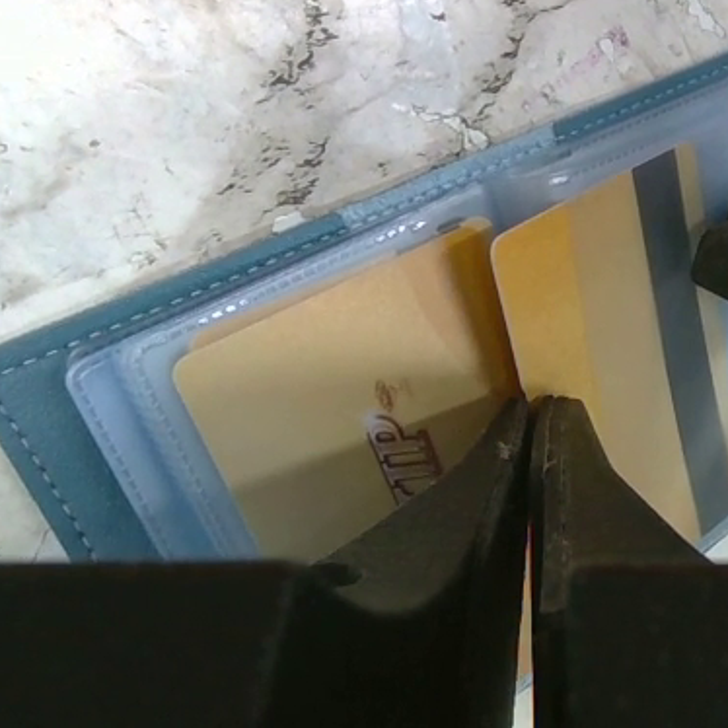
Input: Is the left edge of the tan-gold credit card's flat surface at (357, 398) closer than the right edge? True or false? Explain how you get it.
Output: Normal (right, down, forward): x=0.23, y=0.17, z=-0.96
Result: true
